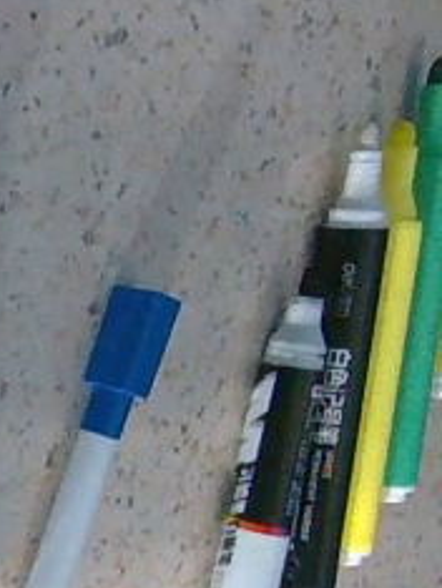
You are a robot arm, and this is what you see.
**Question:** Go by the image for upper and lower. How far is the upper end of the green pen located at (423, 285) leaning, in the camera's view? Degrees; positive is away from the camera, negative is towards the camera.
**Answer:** -6

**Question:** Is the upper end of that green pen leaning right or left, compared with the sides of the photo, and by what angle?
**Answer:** right by 4°

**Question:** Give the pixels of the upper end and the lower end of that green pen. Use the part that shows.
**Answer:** (440, 59) and (408, 503)

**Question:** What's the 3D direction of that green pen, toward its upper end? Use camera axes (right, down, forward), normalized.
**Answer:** (0.01, -0.99, -0.12)

